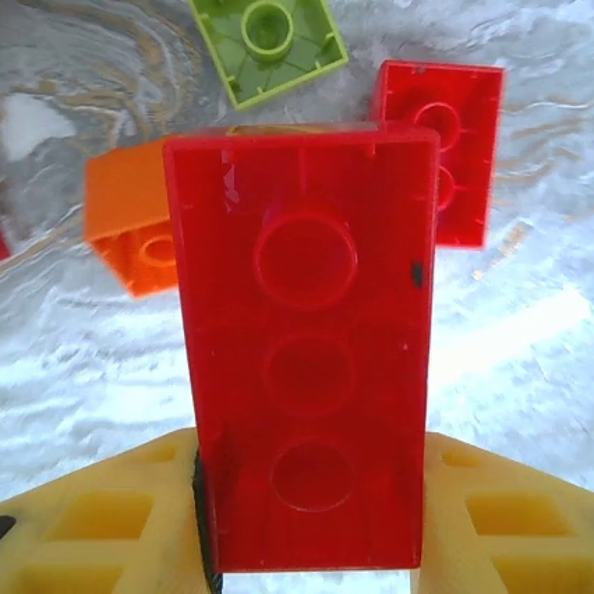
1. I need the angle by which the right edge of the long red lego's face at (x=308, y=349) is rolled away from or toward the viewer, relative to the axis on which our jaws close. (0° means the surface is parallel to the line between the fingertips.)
1° away
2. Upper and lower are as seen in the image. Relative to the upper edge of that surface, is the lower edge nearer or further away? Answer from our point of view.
further away
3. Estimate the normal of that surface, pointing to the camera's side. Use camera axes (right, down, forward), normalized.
[-0.01, 0.33, -0.94]
